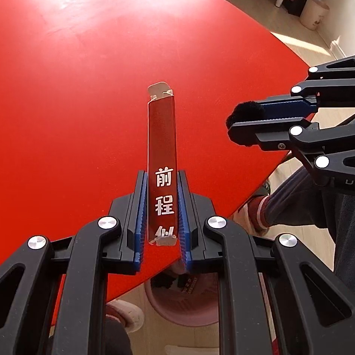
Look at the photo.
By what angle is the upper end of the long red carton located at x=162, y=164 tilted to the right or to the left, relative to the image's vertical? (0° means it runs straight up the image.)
0 degrees
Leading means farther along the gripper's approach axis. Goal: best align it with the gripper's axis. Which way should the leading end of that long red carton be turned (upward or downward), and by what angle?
Turn it 48 degrees downward
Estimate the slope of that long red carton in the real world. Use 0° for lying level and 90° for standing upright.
6 degrees
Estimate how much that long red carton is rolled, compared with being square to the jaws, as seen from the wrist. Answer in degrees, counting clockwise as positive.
0
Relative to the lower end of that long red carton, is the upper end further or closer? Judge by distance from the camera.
Further
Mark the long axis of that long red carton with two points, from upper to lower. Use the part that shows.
x=162, y=81 and x=163, y=246
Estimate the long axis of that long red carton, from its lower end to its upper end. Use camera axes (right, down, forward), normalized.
x=-0.03, y=-0.97, z=0.23
